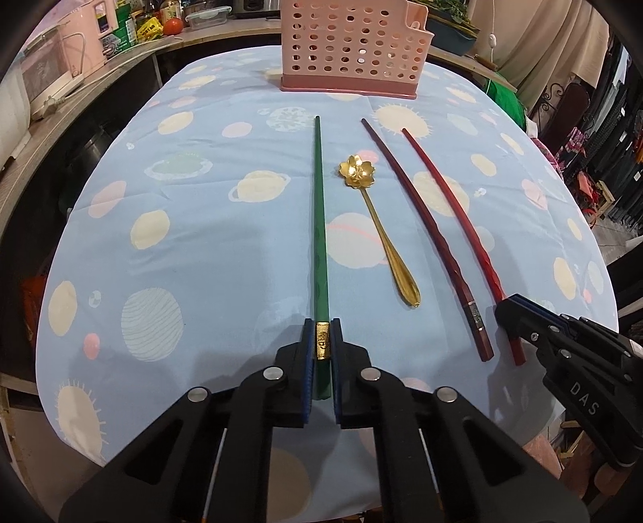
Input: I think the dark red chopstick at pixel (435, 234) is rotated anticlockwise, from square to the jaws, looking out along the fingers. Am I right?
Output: Yes.
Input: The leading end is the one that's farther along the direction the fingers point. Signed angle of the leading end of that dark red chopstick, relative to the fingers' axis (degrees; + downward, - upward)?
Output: -48
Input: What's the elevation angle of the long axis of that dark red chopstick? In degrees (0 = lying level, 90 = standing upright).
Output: 0 degrees.
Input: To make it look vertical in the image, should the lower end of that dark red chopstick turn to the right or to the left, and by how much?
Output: Turn it 28 degrees left.
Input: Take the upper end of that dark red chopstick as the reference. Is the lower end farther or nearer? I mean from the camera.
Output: Nearer.
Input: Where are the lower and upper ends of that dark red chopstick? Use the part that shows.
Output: (488, 360) and (362, 119)
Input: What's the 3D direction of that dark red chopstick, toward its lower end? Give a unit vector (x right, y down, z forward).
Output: [0.26, 0.86, -0.43]
